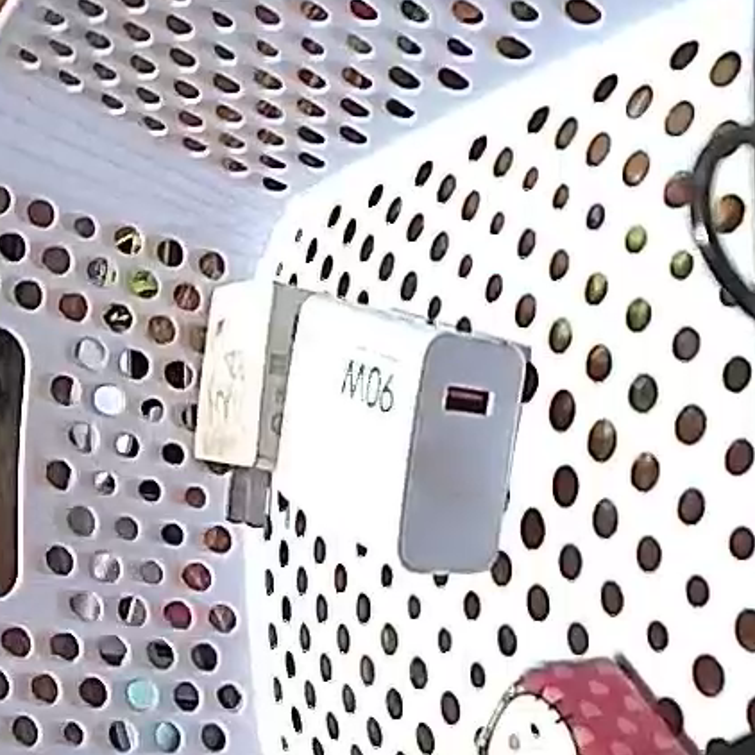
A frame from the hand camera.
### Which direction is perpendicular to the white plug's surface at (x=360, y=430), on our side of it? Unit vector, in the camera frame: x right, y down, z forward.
(-0.83, -0.09, -0.55)

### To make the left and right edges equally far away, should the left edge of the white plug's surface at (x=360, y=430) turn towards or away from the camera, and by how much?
turn it 57 degrees towards the camera

